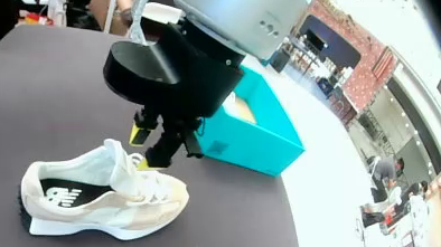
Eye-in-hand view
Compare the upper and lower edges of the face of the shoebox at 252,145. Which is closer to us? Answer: Upper.
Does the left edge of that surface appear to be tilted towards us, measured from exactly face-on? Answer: Yes.
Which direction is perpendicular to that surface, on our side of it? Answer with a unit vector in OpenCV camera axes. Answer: (0.23, 0.67, -0.71)
